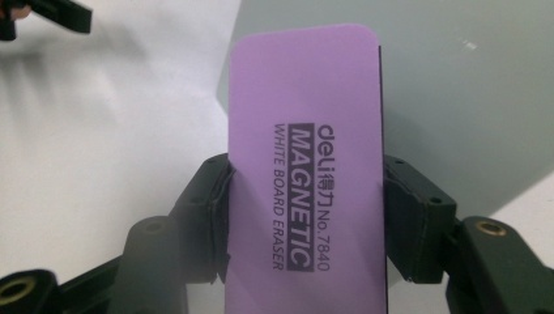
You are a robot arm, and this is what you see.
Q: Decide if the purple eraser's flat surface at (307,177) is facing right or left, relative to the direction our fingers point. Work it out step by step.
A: Normal (right, down, forward): (-0.21, -0.15, -0.97)
Fingers: (-0.01, -0.31, 0.95)
Result: left
